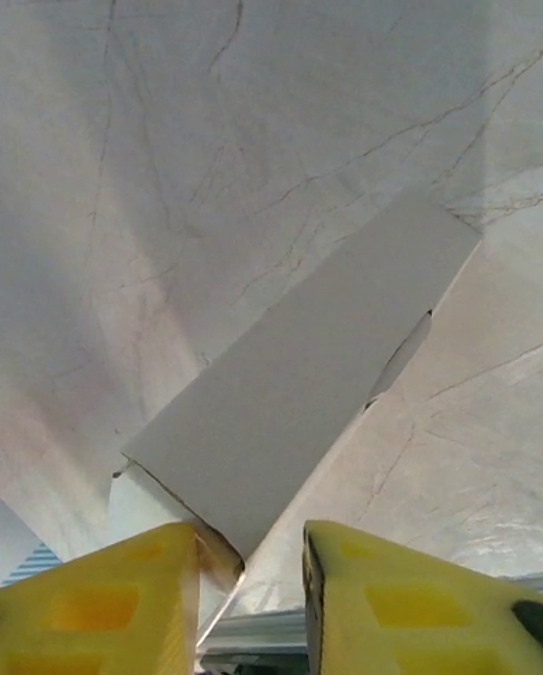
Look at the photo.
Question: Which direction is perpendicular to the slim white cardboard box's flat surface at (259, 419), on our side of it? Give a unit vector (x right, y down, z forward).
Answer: (0.14, -0.69, -0.71)

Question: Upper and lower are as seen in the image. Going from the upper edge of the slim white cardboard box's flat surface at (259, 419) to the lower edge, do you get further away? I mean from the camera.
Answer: No.

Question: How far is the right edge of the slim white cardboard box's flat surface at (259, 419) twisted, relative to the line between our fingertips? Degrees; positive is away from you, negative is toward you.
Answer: 7

